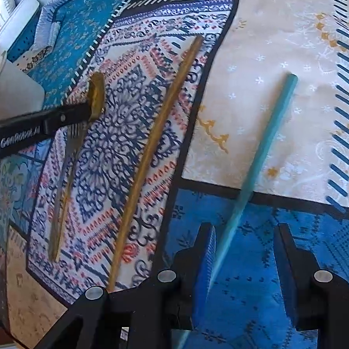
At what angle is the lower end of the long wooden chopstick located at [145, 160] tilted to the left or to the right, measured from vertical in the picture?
20° left
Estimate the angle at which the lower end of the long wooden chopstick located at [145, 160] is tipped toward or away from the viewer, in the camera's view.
9° toward
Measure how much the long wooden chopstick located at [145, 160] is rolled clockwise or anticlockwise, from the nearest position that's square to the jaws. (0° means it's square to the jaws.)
18° clockwise
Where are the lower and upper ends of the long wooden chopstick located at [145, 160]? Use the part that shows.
[110, 291] and [200, 35]
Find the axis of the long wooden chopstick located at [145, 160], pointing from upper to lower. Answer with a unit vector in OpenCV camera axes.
[-0.32, 0.94, -0.10]
